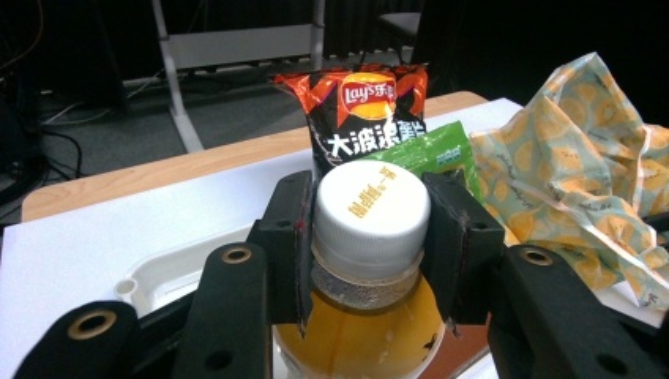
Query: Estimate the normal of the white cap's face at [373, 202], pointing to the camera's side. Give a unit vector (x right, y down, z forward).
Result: [0.04, -0.74, -0.67]
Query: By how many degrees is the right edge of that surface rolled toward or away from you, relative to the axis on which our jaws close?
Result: away by 2 degrees
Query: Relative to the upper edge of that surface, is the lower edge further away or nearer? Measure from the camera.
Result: nearer
